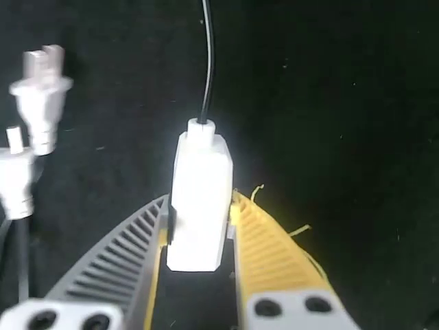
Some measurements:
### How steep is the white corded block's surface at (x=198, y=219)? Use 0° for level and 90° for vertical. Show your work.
Normal (right, down, forward): [0.05, 0.39, -0.92]
Up: [0.04, 0.35, -0.94]
Result: 3 deg

